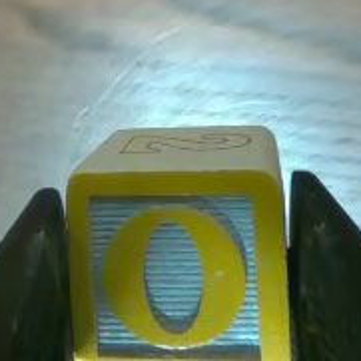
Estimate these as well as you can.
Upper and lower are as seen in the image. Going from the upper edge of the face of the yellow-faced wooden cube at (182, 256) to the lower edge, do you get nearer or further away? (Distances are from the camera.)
Further away.
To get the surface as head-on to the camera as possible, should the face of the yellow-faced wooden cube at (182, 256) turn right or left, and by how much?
Turn it 6 degrees right.
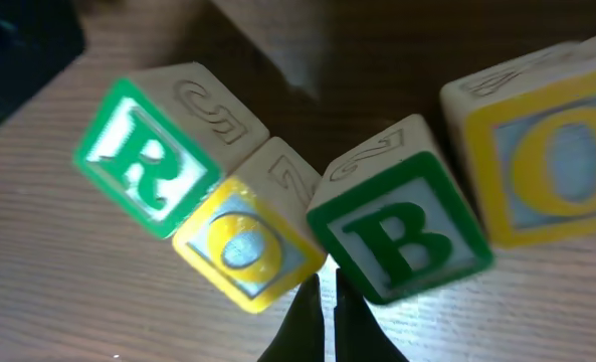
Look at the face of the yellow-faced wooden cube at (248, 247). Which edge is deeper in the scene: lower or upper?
Lower.
